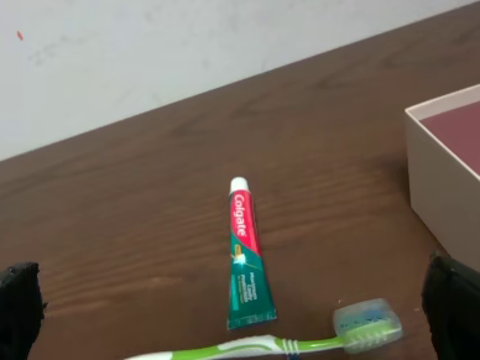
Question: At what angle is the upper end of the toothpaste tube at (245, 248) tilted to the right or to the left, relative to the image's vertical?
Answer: 6 deg left

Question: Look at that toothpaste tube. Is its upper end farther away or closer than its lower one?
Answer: farther away

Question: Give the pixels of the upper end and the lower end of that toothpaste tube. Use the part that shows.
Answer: (237, 177) and (253, 327)

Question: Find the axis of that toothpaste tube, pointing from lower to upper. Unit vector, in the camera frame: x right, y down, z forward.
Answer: [-0.08, -0.70, 0.71]

